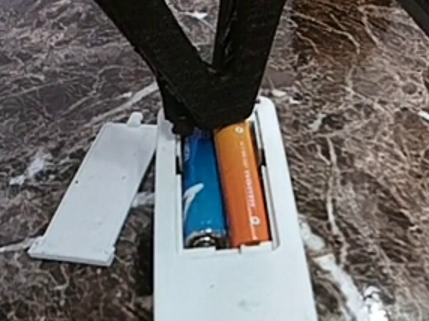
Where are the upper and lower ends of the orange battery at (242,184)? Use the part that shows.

(232,124) and (252,244)

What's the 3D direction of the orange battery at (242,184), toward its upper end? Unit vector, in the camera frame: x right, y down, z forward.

[-0.09, -0.74, 0.67]

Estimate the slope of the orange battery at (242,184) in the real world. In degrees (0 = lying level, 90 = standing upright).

6°

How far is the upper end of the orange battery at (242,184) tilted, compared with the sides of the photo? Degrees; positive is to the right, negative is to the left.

-9

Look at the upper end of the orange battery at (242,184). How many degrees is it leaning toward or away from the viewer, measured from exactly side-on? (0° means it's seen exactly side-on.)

Away by 40°

